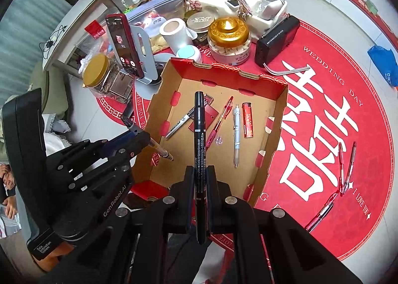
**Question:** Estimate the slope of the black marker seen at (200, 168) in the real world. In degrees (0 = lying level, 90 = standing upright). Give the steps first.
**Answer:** Ends: lower (202, 244); upper (198, 91)
Axis, upper to lower (right, down, forward): [0.02, 1.00, 0.05]
Up: [-0.23, -0.07, -0.97]
Result: 7 degrees

